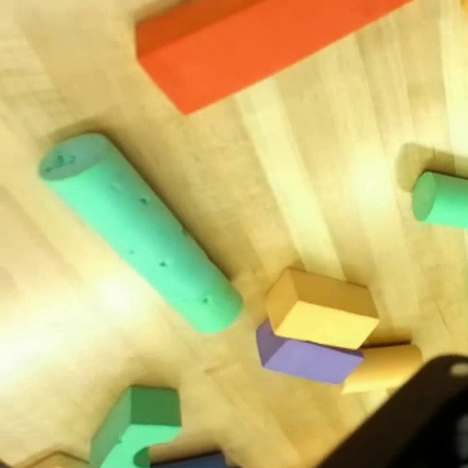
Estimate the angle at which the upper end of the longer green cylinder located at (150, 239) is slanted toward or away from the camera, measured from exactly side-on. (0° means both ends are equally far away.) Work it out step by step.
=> Ends: upper (59, 143); lower (230, 323)
Axis, lower to upper (right, down, forward): (-0.44, -0.64, -0.63)
Result: 37 deg toward
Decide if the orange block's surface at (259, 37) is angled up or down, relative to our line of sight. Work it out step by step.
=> Normal (right, down, forward): (0.07, 0.63, -0.77)
Result: down
